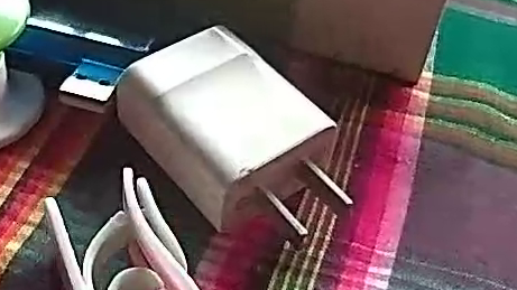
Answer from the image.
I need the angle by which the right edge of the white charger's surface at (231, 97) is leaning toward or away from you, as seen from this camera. 7 degrees away.
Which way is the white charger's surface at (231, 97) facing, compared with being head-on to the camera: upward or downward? Up.
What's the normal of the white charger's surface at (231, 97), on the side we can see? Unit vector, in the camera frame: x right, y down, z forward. (0.12, -0.64, -0.76)
